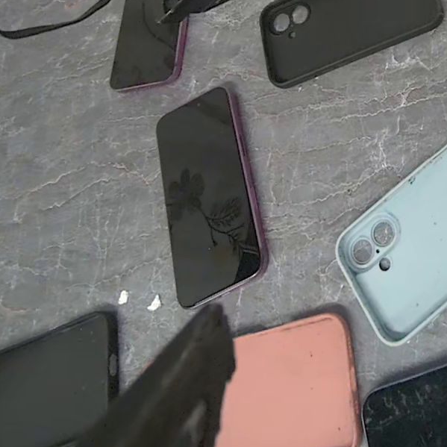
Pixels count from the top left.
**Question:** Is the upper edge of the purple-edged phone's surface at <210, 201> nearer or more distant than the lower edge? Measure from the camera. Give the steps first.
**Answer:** Normal (right, down, forward): [-0.59, -0.12, -0.80]
Result: more distant

